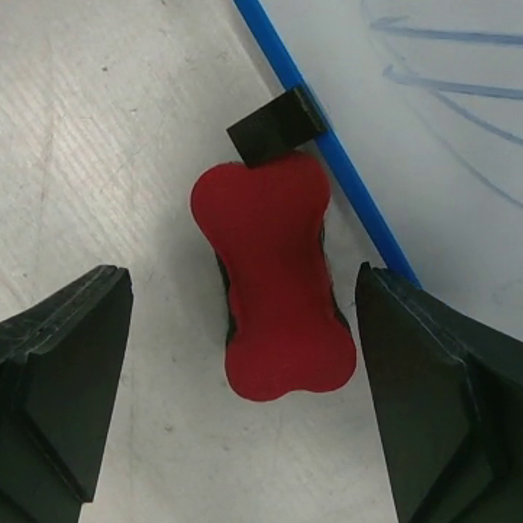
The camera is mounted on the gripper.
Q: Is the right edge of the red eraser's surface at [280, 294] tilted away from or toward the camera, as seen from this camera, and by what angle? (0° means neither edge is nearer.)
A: 3 degrees away
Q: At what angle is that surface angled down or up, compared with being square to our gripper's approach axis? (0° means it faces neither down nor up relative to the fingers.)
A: 40 degrees up
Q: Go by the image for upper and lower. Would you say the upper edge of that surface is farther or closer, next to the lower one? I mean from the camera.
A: closer
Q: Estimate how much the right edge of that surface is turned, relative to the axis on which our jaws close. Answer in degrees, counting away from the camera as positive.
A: -1
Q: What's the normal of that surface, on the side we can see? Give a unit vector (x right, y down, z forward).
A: [0.02, 0.28, -0.96]
